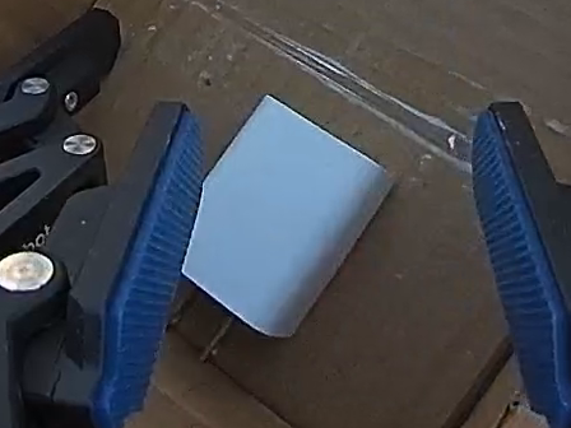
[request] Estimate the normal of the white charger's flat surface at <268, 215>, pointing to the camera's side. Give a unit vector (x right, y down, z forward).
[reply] (-0.29, -0.19, -0.94)
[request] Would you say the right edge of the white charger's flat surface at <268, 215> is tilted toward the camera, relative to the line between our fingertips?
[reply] Yep.
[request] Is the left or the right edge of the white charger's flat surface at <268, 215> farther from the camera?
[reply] The left edge.
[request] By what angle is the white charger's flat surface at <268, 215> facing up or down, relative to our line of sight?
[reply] Up by 11 degrees.
